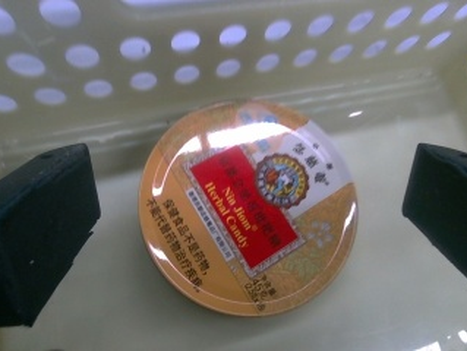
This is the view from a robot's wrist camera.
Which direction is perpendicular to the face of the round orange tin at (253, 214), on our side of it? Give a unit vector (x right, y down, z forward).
(0.14, -0.25, -0.96)

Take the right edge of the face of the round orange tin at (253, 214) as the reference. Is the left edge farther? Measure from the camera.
no

